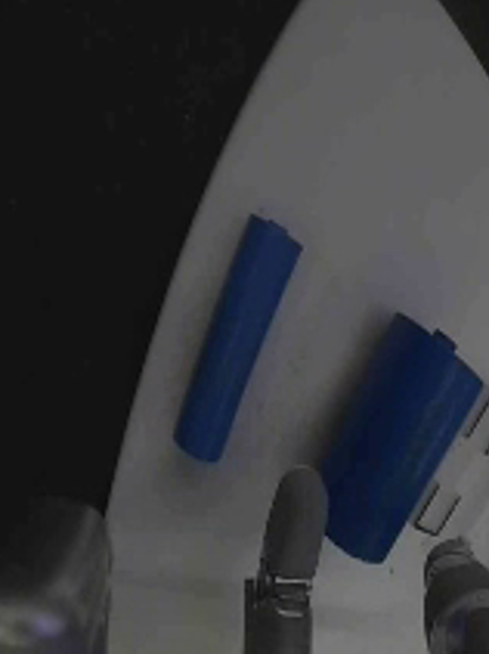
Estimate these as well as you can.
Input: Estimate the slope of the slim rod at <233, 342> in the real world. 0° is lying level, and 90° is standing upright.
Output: 1°
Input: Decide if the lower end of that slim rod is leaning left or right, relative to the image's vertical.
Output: left
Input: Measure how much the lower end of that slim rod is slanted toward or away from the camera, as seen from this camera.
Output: 10° away
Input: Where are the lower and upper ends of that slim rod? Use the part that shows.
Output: <193, 458> and <279, 225>
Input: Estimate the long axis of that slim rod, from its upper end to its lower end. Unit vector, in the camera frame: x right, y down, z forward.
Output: x=-0.41, y=0.90, z=0.13
